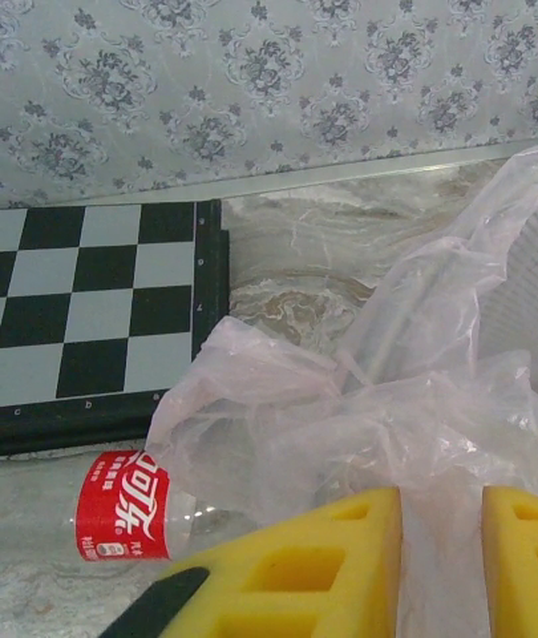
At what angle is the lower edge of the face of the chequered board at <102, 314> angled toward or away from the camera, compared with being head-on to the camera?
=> Toward the camera by 32 degrees
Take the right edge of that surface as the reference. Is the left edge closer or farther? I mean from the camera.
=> Farther
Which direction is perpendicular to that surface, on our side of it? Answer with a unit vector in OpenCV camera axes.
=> x=-0.11, y=-0.49, z=-0.86
